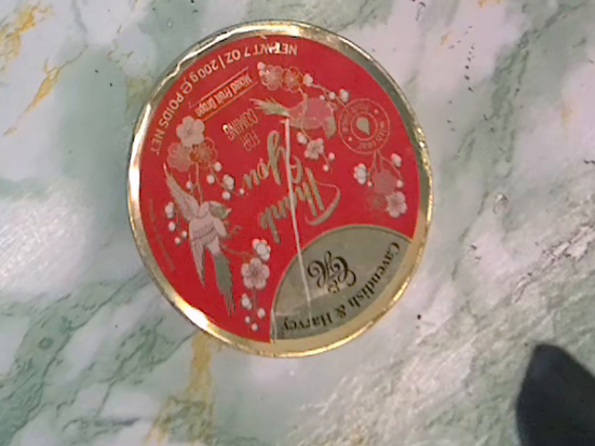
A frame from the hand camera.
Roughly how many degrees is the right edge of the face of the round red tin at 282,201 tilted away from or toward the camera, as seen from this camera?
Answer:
8 degrees away
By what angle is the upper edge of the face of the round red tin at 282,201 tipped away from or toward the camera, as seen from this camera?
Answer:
7 degrees toward
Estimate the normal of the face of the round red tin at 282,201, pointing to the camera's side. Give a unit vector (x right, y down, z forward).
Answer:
[0.16, 0.14, -0.98]
